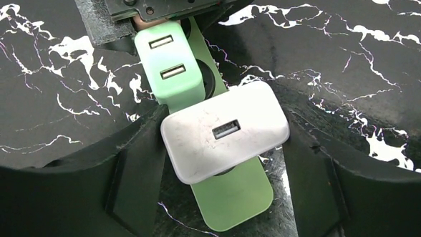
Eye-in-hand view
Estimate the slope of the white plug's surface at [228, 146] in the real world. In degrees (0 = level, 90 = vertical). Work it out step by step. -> Normal (right, down, forward): (0.01, -0.19, -0.98)
Up: (-0.11, -0.13, -0.99)
Result: 8°
